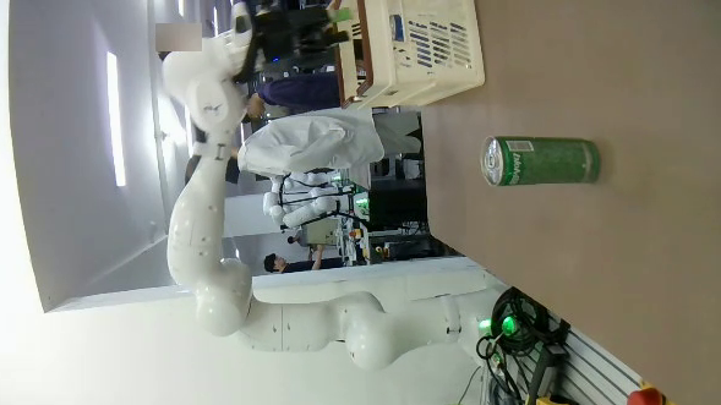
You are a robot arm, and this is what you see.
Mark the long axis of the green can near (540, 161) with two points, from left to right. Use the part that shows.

(482, 161) and (599, 162)

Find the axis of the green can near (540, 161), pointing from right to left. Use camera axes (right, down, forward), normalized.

(-0.99, 0.09, -0.13)

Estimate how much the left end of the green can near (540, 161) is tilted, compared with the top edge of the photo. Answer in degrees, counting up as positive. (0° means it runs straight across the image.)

0

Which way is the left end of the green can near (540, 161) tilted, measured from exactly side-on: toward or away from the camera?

Toward the camera.

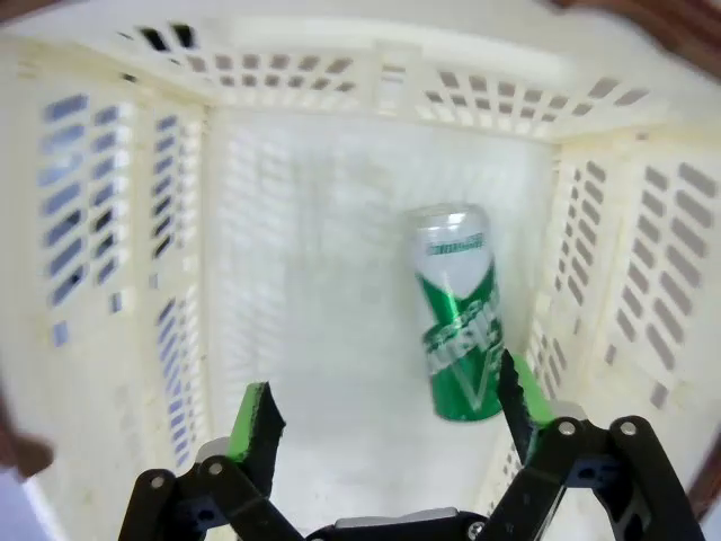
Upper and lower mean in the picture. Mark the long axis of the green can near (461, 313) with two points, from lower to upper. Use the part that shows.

(463, 422) and (453, 204)

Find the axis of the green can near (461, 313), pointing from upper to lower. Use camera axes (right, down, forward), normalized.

(0.10, 0.98, 0.16)

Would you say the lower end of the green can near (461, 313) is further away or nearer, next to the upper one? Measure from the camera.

Further away.

